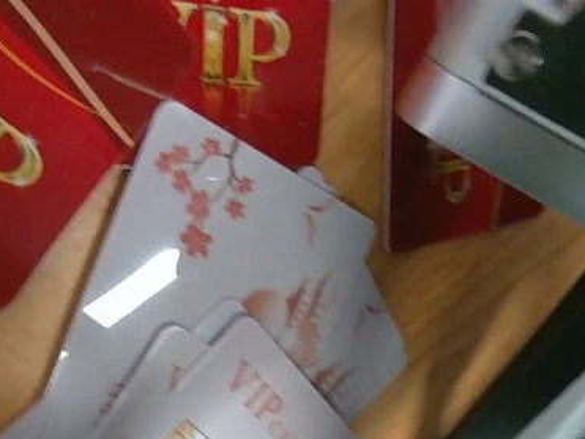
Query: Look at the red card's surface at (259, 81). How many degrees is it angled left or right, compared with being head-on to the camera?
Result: right by 32 degrees
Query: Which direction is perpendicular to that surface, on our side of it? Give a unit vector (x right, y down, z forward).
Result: (0.58, 0.14, -0.80)
